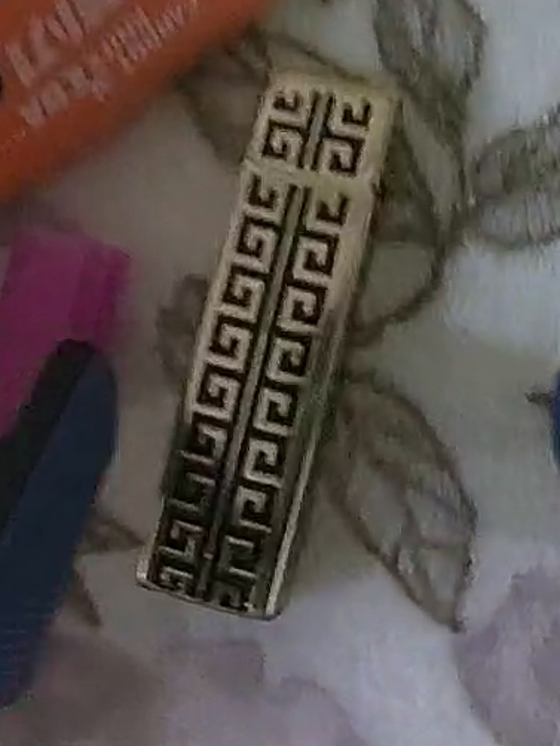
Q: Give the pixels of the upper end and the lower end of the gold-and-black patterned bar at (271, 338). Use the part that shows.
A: (340, 67) and (202, 608)
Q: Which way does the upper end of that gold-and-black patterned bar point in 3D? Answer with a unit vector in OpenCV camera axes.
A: [0.24, -0.97, -0.04]
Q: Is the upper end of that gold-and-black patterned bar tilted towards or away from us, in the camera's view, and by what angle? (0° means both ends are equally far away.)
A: 0 degrees
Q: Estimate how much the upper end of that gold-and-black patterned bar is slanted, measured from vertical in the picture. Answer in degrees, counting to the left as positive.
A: -14
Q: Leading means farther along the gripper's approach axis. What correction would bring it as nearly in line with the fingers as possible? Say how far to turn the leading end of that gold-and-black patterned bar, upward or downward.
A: Turn it downward by 61 degrees
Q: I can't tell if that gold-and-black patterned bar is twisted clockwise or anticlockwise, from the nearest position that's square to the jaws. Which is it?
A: Clockwise
